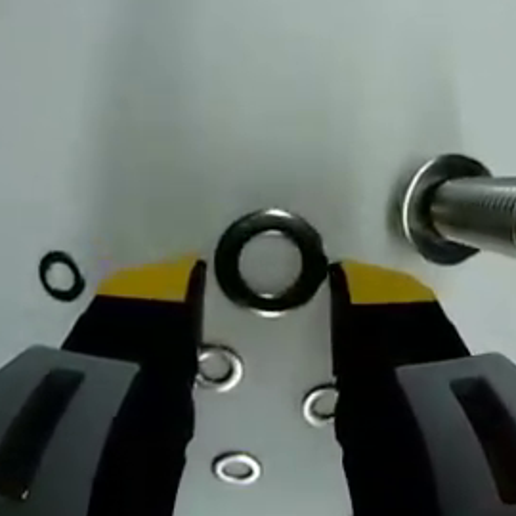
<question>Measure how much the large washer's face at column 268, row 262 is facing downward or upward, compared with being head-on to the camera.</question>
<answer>13 deg down</answer>
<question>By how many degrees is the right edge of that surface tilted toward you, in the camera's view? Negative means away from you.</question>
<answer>-2</answer>
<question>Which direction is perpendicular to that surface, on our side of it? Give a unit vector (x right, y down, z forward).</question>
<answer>[0.00, 0.21, -0.98]</answer>
